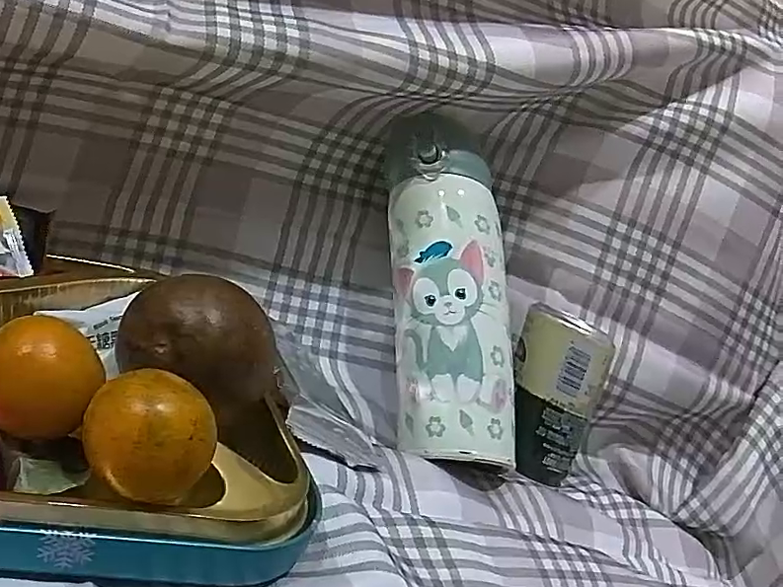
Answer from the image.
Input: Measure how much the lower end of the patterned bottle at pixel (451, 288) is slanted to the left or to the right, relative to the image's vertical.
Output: 5° right
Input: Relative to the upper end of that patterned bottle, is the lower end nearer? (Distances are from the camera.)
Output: Yes
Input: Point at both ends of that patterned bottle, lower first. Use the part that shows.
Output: (458, 466) and (426, 113)
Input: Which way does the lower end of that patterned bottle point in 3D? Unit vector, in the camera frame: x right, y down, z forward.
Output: x=0.02, y=0.93, z=-0.36
